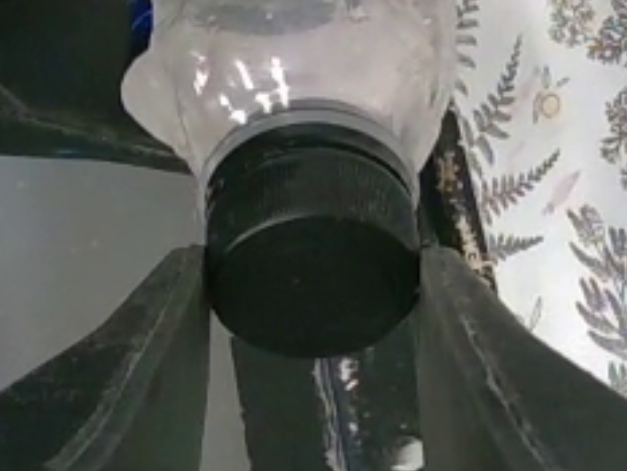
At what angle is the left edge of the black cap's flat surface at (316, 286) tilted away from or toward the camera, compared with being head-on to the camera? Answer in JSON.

{"direction": "none", "degrees": 0}

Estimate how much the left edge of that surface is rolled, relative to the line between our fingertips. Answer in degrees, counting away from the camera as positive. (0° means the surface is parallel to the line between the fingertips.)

0

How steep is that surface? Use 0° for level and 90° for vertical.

61°

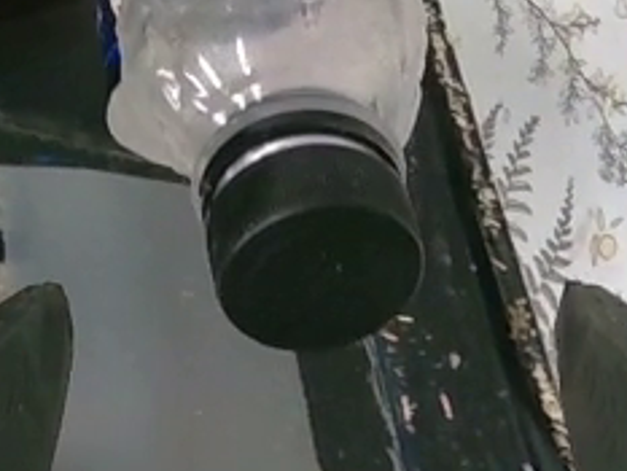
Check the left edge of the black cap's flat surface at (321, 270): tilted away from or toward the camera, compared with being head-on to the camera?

toward

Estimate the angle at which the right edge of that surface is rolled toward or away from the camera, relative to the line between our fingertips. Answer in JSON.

{"direction": "away", "degrees": 8}

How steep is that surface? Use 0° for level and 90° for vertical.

73°

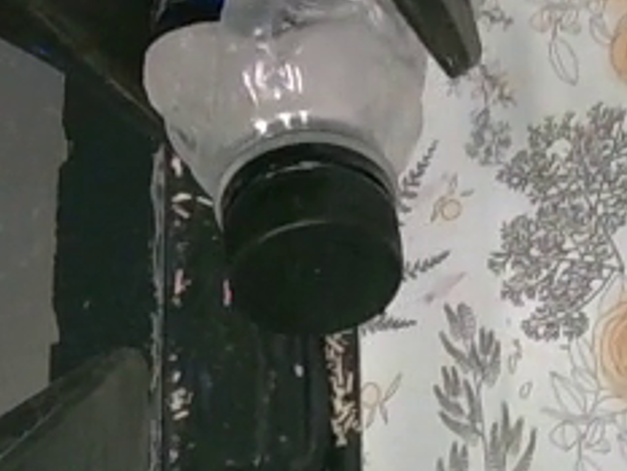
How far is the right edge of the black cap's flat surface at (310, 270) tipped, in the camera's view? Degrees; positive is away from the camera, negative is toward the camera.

3

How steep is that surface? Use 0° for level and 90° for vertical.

63°

